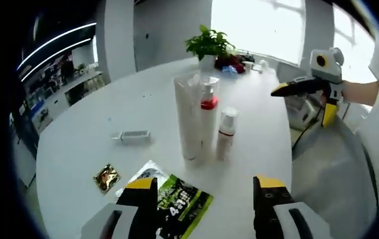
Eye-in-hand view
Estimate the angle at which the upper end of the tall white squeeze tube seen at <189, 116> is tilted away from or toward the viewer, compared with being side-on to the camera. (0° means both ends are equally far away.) 38° toward
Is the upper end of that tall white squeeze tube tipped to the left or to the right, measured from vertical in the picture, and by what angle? 2° left
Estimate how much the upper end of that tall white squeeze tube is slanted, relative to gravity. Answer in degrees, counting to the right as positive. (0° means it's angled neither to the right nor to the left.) 0
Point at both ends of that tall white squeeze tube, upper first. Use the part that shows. <188, 74> and <191, 159>
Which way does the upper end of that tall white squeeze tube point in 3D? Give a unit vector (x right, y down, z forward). (-0.03, -0.83, -0.56)
